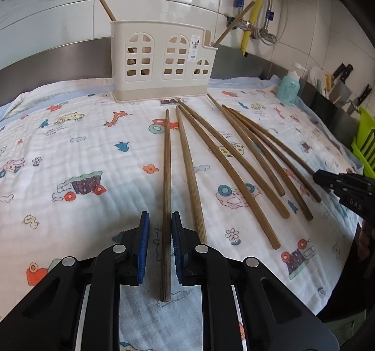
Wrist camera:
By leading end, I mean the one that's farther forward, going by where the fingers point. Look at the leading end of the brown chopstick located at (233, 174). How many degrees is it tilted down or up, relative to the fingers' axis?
up by 36°
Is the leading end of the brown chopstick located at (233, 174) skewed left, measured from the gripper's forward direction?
yes
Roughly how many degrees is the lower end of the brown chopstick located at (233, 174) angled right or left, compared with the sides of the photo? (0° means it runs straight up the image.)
right by 35°
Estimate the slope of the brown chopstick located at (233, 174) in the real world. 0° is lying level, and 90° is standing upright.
0°
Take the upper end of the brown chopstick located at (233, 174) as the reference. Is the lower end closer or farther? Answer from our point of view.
closer
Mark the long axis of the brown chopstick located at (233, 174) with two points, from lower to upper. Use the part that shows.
(278, 248) and (178, 106)
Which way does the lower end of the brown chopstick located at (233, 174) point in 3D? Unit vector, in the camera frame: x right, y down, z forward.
x=0.41, y=0.75, z=-0.52
